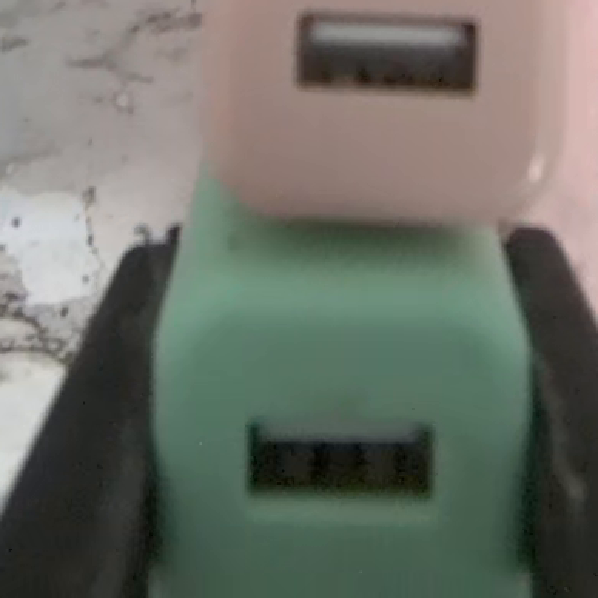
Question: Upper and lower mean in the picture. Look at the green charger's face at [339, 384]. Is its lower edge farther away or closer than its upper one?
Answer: farther away

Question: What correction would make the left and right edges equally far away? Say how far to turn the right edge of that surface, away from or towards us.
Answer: turn it 3° towards us

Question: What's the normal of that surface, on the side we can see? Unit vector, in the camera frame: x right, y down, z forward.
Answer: x=0.01, y=0.49, z=-0.87

